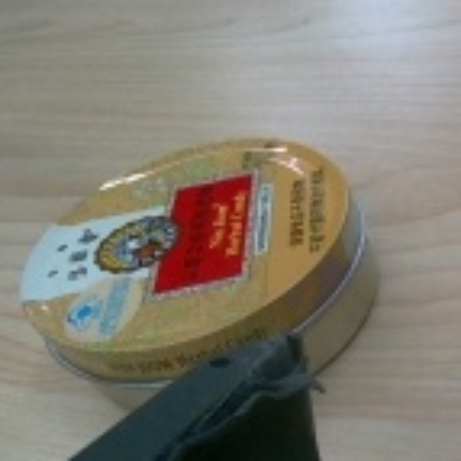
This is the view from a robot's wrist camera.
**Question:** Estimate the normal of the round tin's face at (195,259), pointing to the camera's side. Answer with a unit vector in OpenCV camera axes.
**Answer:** x=-0.38, y=-0.74, z=-0.55

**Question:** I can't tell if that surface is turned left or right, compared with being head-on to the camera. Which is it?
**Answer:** left

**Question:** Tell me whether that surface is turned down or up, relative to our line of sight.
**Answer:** up

